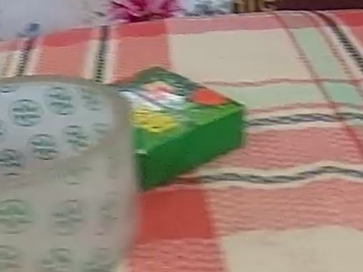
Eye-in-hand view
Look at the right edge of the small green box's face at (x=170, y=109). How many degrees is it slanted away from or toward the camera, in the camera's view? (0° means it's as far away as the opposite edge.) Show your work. Normal (right, down, forward): x=0.00, y=-0.86, z=-0.51
Result: toward the camera by 2°
